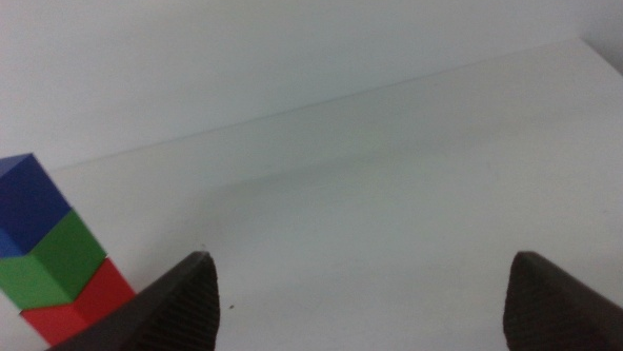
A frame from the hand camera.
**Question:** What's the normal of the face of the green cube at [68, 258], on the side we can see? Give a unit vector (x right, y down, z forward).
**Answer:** (0.94, -0.15, -0.32)

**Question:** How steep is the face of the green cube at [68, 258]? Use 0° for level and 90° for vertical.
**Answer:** 90 deg

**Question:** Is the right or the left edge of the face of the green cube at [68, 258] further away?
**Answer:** right

